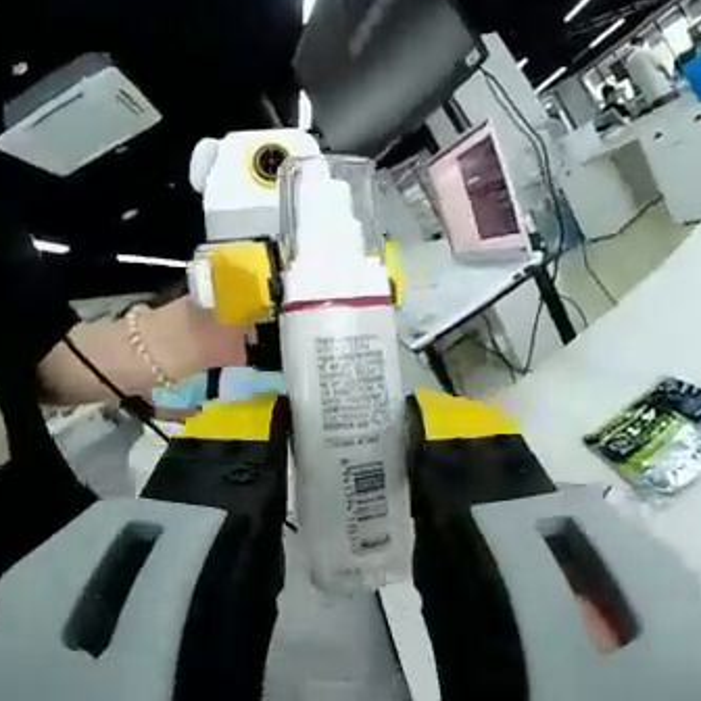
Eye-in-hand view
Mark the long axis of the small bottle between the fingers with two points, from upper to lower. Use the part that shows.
(325, 156) and (365, 592)
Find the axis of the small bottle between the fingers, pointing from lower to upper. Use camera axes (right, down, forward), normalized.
(-0.09, -0.99, 0.05)
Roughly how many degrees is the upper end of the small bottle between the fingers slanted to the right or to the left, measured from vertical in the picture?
5 deg to the left
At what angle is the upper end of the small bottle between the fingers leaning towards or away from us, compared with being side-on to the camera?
0 deg
